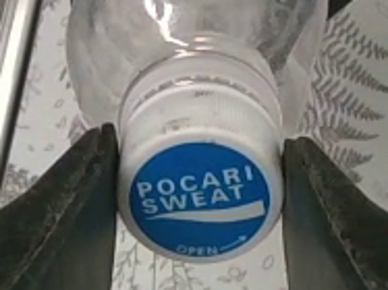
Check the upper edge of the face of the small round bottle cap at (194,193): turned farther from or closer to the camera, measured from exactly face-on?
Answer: closer
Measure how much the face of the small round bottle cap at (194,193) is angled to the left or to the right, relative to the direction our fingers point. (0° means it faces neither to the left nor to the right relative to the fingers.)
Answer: right by 3°
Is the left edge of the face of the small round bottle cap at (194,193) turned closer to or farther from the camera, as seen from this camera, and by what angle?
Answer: closer by 2°
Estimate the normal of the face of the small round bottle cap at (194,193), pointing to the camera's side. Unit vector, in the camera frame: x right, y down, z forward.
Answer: (0.02, 0.52, -0.86)
